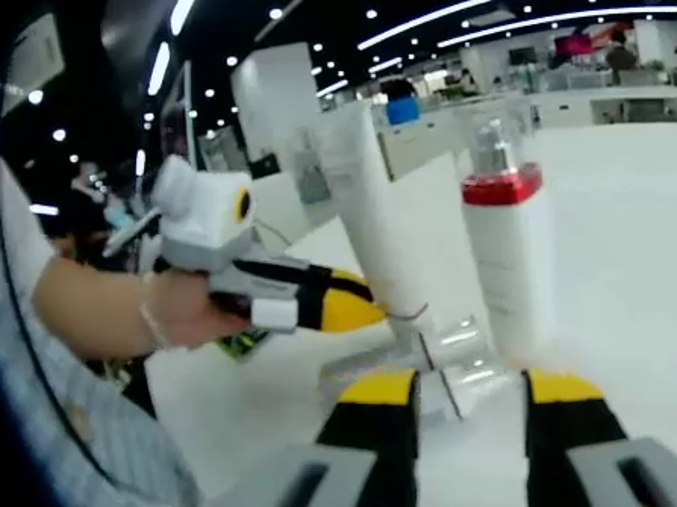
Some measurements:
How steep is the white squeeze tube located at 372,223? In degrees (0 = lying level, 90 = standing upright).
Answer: 88°.
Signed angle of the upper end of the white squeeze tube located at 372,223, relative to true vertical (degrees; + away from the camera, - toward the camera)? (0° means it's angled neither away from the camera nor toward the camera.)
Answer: 2
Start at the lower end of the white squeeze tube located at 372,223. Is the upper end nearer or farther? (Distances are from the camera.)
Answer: Nearer.
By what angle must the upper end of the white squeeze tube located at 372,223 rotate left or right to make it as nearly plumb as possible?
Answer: 0°.
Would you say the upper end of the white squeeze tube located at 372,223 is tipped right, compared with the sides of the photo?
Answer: No.
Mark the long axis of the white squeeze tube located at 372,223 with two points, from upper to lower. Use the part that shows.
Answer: 336,108 and 417,337
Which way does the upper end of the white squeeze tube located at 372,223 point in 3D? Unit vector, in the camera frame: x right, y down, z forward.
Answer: (-0.37, -0.87, -0.32)
